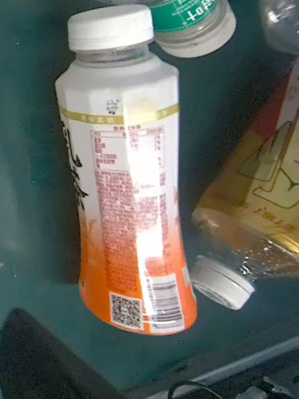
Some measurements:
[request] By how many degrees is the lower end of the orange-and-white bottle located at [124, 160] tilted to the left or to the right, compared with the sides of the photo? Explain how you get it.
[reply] Ends: lower [140, 333]; upper [110, 7]
Result: 5 deg to the right
